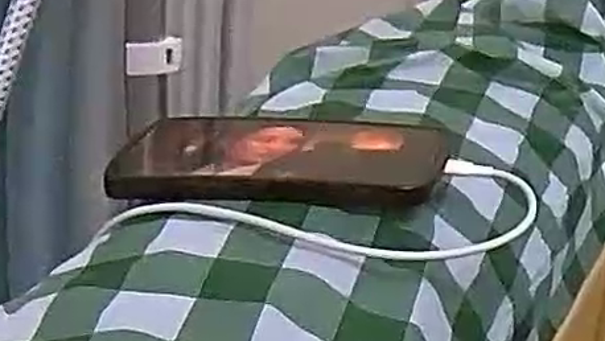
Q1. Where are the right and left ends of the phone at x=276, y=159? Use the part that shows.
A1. x=447, y=173 and x=106, y=157

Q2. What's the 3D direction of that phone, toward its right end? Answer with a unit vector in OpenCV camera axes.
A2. x=0.97, y=0.12, z=-0.20

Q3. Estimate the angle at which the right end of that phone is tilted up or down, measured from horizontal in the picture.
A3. 3 degrees down

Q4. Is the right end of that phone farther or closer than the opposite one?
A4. closer

